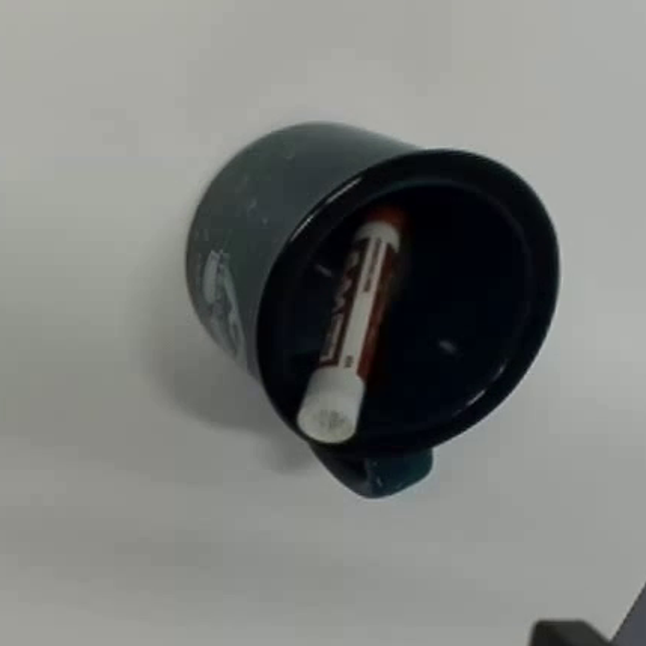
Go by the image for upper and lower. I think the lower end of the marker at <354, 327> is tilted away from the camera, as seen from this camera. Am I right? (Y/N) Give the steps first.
Ends: lower <322, 443>; upper <387, 206>
Axis, upper to lower (right, down, forward): (-0.18, 0.69, -0.71)
Result: N
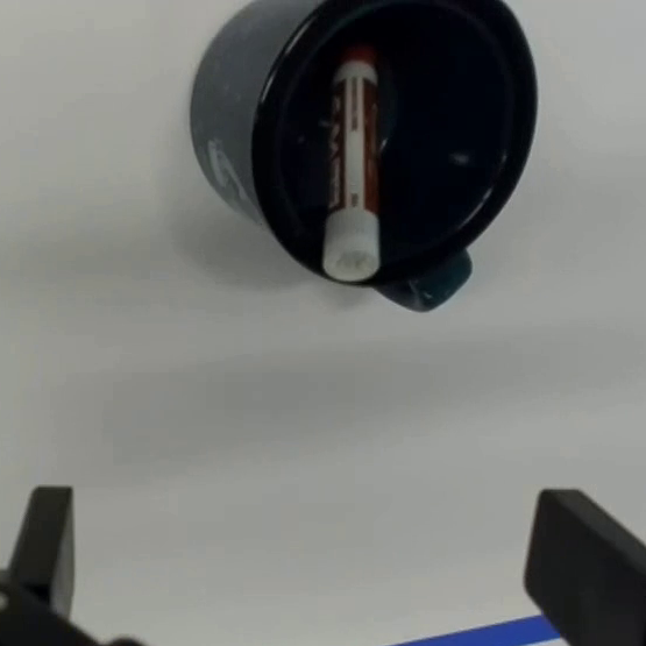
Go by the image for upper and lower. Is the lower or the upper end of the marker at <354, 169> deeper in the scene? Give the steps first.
Ends: lower <350, 283>; upper <358, 47>
Axis, upper to lower (right, down, forward): (-0.03, 0.83, -0.55)
Result: The upper end
